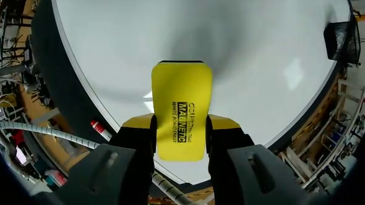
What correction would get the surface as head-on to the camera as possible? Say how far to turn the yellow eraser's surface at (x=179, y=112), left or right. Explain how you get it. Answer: Normal (right, down, forward): [-0.03, 0.40, -0.92]
Result: Turn it 3 deg right
